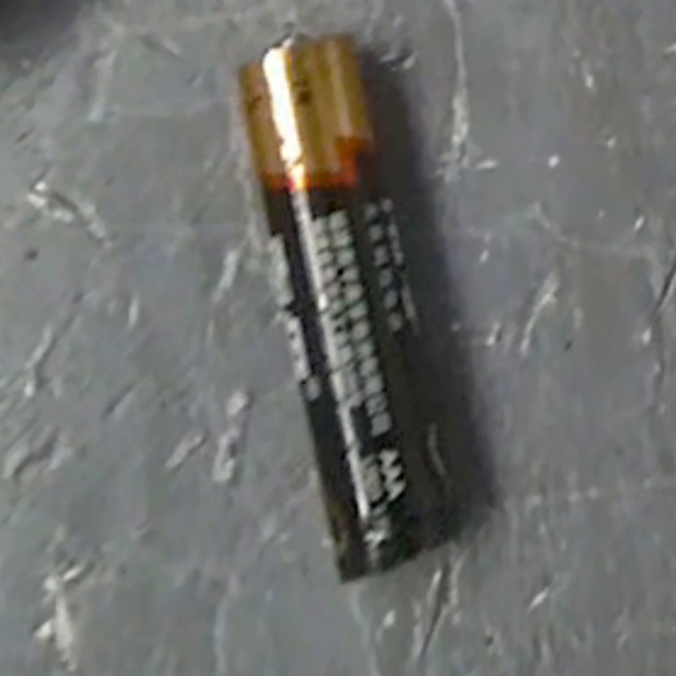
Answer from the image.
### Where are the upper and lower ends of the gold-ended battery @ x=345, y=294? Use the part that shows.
x=291, y=42 and x=402, y=561

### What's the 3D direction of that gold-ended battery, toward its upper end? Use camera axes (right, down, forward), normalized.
[-0.28, -0.96, 0.05]

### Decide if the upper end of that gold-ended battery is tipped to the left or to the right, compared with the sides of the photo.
Left

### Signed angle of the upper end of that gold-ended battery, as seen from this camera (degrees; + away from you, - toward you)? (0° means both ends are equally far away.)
4

